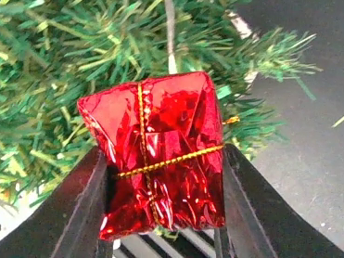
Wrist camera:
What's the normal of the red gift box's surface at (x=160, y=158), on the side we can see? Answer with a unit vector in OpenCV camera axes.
[0.02, 0.09, -1.00]
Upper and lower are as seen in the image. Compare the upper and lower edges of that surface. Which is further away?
lower
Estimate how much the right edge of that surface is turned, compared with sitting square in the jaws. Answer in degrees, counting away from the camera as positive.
-1
